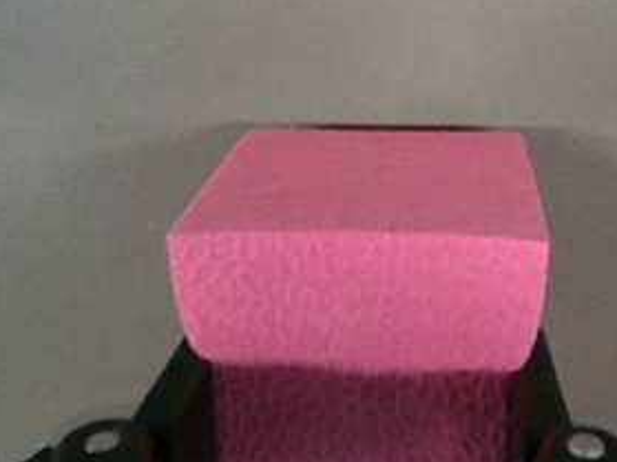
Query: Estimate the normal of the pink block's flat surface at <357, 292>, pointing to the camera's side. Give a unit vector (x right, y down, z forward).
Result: x=-0.12, y=0.39, z=-0.92
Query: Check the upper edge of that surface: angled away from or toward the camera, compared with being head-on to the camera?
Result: toward the camera
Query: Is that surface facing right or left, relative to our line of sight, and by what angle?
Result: left by 4 degrees
